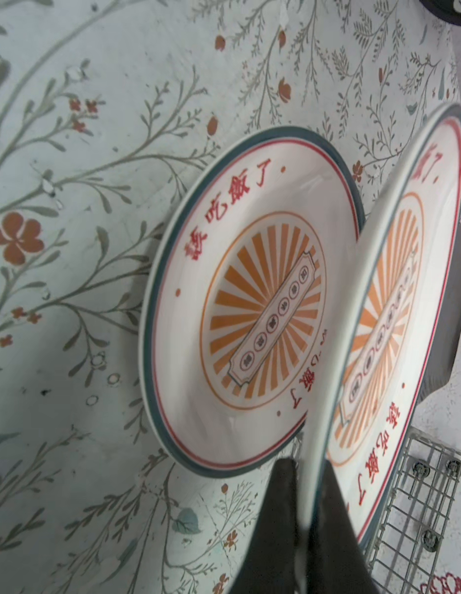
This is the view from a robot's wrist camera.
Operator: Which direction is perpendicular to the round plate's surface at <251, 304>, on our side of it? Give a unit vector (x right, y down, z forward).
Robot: [0.68, 0.24, -0.70]
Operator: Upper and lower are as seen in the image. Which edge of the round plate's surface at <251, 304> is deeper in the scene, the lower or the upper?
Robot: Lower.
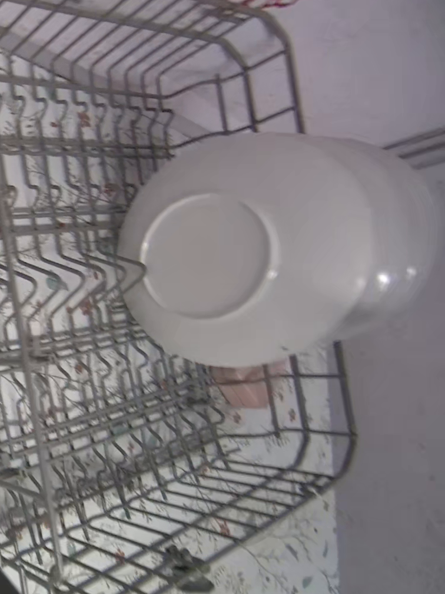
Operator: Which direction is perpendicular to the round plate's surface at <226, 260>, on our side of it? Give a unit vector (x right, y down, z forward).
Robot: [-0.44, 0.11, -0.89]
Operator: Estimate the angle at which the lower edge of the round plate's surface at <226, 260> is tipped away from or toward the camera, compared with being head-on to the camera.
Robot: Away by 4 deg.
